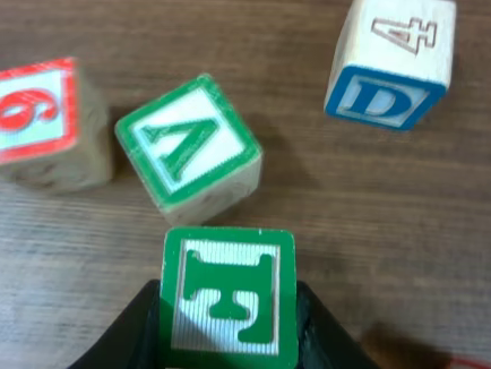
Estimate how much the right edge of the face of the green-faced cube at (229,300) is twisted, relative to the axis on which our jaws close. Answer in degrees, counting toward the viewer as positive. 2
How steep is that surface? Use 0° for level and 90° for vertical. 3°
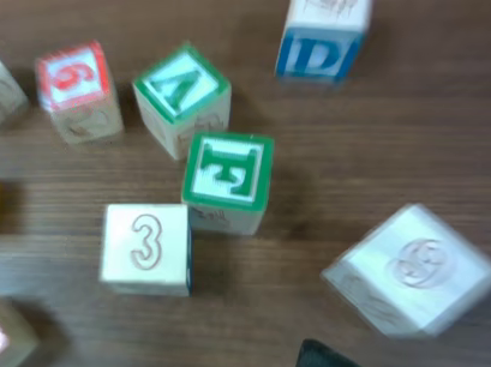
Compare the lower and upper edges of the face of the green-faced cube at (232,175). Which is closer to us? lower
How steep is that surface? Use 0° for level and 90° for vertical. 3°
